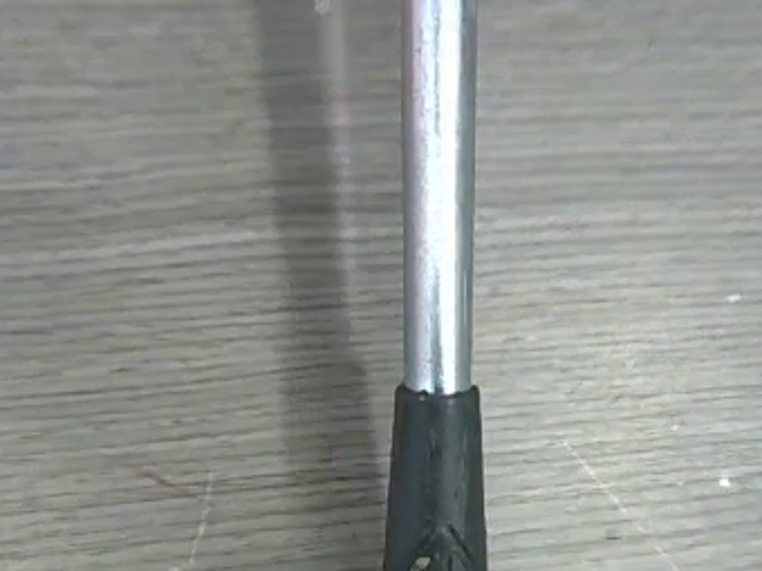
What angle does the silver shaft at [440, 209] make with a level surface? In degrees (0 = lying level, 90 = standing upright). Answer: 7°
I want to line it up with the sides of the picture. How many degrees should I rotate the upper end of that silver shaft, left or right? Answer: turn it 2° left
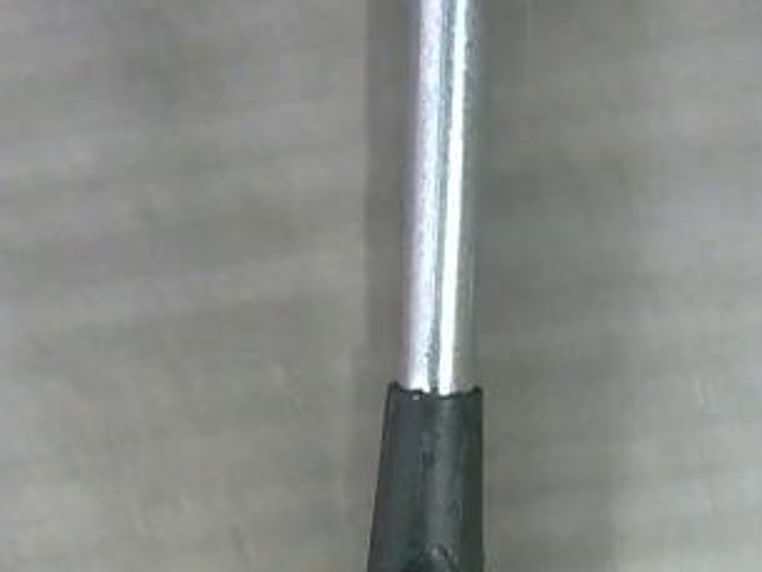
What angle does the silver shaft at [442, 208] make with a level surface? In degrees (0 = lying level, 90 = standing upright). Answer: 10°
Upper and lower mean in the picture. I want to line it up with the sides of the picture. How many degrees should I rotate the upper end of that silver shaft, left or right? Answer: turn it 3° left
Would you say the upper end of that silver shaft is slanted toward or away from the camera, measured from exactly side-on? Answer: away
